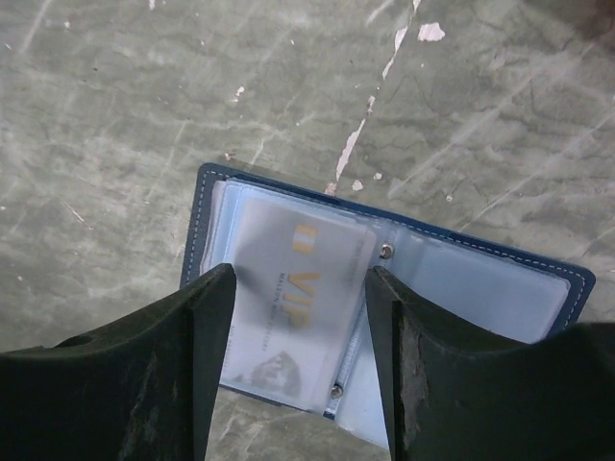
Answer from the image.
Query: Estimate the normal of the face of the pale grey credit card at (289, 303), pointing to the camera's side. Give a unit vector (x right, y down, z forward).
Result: x=-0.15, y=0.28, z=-0.95
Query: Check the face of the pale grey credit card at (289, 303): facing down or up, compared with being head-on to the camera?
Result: down
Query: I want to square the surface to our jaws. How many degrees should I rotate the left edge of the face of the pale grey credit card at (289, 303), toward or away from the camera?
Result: turn it toward the camera by 8 degrees
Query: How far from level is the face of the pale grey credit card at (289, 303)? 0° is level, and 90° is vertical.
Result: 1 degree
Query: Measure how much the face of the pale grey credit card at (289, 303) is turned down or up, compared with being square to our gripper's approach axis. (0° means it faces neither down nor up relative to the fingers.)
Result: up by 35 degrees
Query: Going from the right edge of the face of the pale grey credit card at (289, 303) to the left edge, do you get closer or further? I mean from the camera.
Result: further
